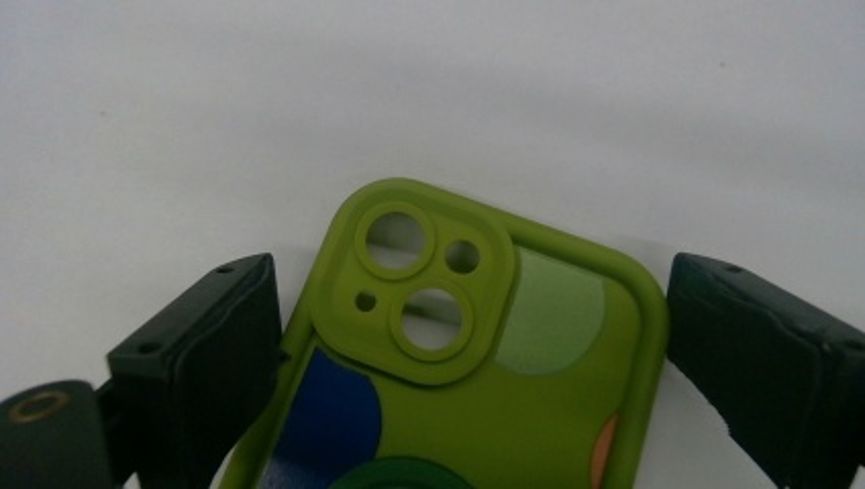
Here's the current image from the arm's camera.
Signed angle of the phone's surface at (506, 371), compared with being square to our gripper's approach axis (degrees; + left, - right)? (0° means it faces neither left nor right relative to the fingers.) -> -2
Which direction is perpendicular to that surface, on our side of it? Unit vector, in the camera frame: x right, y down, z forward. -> [0.04, -0.22, -0.98]
